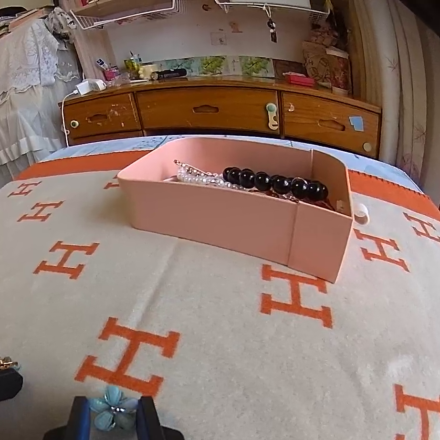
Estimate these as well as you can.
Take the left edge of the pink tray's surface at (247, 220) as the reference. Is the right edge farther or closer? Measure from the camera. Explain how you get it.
Normal (right, down, forward): (-0.36, 0.48, -0.80)
Result: closer
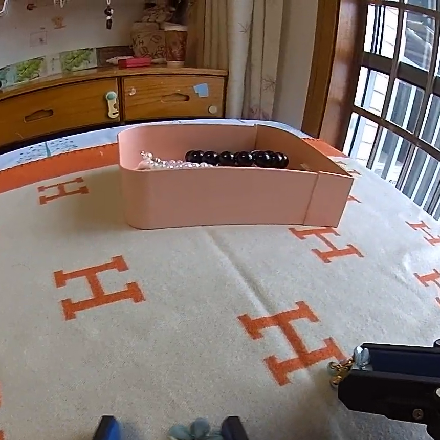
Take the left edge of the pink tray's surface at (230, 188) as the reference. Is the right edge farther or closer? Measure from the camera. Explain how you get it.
Normal (right, down, forward): (0.26, 0.52, -0.81)
Result: farther
